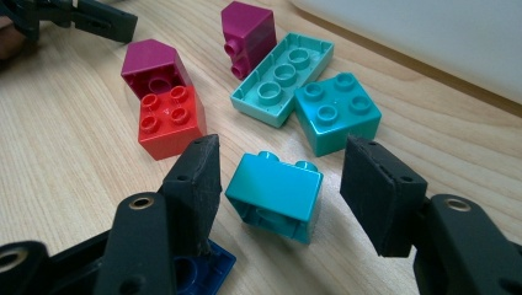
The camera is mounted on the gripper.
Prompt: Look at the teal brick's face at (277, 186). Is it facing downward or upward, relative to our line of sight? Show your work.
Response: Normal (right, down, forward): [-0.14, -0.55, -0.82]
Result: Up.

